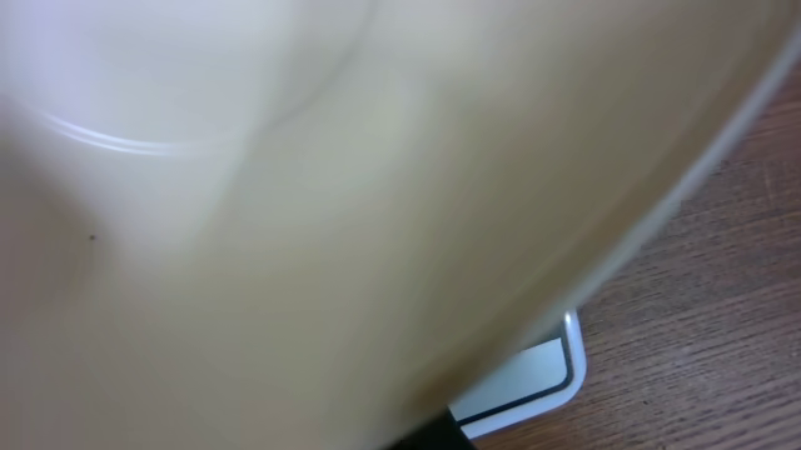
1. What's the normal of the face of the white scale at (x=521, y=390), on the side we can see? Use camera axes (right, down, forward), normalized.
x=0.15, y=0.13, z=-0.98
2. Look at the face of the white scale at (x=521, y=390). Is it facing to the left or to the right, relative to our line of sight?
to the right
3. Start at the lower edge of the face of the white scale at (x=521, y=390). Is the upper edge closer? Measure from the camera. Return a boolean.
true
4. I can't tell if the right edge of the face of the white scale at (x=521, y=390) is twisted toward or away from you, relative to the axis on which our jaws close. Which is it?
away from me
